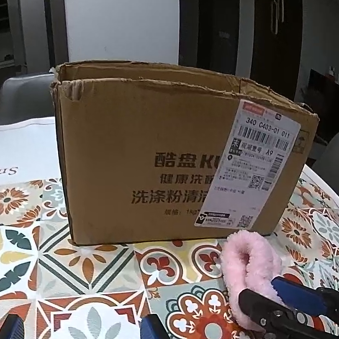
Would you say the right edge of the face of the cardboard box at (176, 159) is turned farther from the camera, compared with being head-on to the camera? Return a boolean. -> true
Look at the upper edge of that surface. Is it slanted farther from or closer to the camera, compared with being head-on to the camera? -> closer
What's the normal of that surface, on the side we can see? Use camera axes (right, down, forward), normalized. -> [0.29, 0.50, -0.82]
